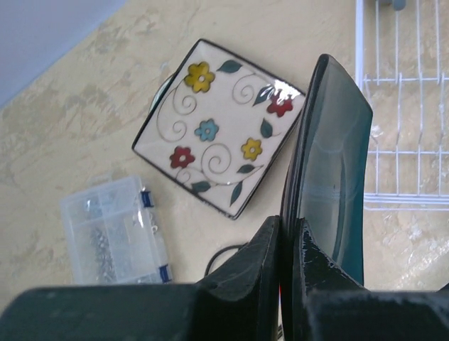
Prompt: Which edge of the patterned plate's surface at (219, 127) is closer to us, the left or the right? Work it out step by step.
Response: Normal (right, down, forward): [-0.40, -0.12, -0.91]
Result: the right edge

